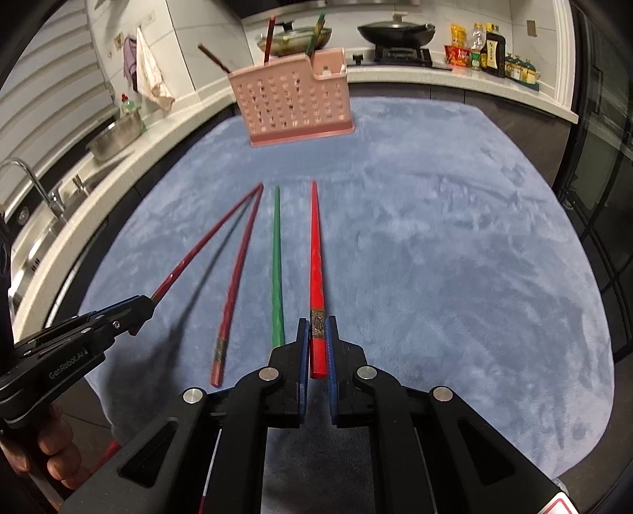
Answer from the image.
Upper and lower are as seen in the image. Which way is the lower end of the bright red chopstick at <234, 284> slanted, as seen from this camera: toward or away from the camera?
toward
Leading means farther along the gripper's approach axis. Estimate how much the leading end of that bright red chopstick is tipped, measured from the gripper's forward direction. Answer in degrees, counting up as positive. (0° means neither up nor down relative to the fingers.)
38
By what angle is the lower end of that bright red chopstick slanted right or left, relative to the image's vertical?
13 degrees left
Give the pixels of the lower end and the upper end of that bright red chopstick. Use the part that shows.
<215, 386> and <262, 184>
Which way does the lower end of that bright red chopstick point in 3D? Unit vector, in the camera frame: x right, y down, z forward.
[-0.02, 0.78, -0.63]
